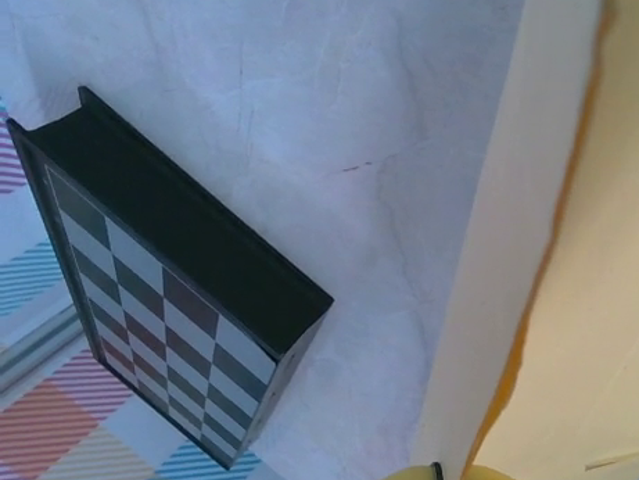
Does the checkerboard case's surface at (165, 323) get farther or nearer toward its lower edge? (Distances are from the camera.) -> farther
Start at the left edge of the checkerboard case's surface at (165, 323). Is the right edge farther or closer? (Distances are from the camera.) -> closer
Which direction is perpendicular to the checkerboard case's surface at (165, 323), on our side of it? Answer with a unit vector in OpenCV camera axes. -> x=-0.64, y=0.57, z=-0.52
